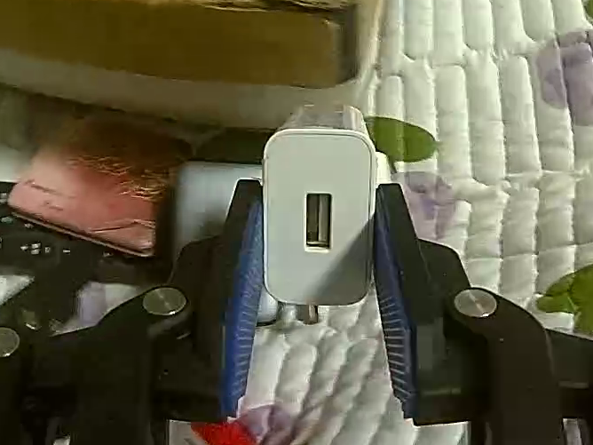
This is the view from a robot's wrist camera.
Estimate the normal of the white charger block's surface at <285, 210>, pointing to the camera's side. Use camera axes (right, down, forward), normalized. [-0.08, 0.28, -0.96]
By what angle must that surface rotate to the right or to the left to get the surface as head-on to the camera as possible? turn it 6° right
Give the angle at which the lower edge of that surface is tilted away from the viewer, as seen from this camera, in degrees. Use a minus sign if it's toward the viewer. 15
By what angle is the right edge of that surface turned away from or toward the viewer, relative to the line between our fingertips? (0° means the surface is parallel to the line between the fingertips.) 2° toward
